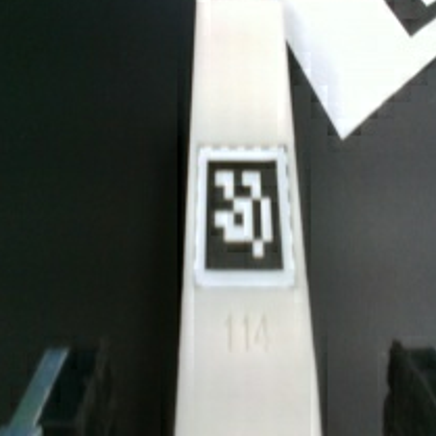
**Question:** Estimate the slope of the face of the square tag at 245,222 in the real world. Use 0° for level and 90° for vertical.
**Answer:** 1°

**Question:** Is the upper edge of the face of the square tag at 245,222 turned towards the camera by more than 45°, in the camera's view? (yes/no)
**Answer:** no

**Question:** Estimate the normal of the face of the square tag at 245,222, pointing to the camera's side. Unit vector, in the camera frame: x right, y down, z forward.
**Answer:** (-0.03, -0.56, -0.83)

